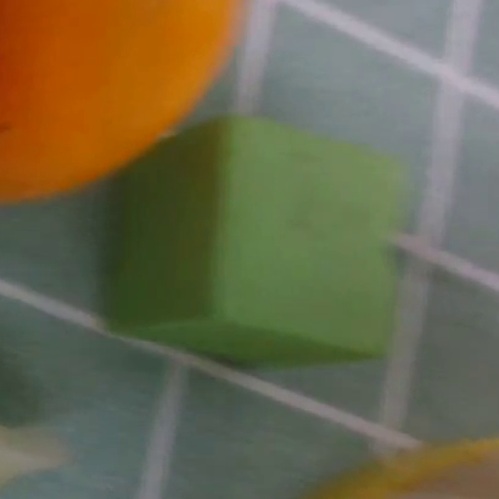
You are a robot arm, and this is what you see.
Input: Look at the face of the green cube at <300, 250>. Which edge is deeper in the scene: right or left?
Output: the right edge
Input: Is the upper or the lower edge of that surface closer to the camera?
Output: the lower edge
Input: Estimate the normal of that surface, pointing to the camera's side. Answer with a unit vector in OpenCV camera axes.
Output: x=0.61, y=-0.22, z=-0.76
